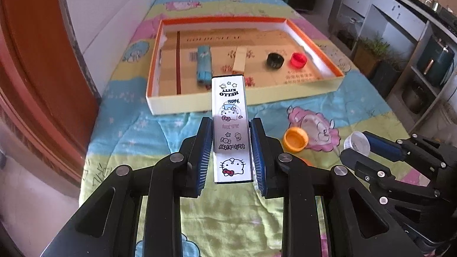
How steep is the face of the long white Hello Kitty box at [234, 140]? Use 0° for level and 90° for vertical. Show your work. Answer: Normal (right, down, forward): (-0.09, -0.18, -0.98)
Up: (0.08, -0.54, -0.84)
Result: 25 degrees
